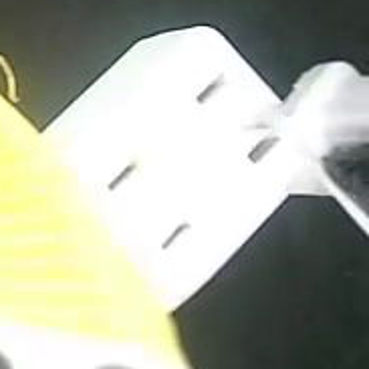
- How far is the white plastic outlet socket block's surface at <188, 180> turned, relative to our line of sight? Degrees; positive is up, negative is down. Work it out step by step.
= Normal (right, down, forward): x=0.44, y=-0.06, z=-0.90
Result: 4
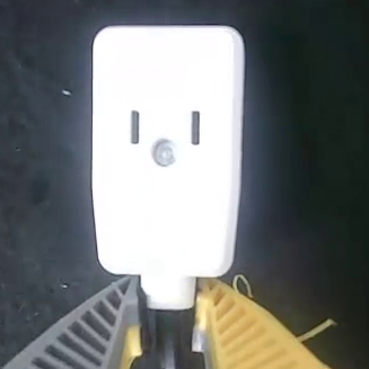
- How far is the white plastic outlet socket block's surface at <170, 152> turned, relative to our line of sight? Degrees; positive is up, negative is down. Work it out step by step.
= Normal (right, down, forward): x=-0.12, y=0.12, z=-0.99
Result: -3
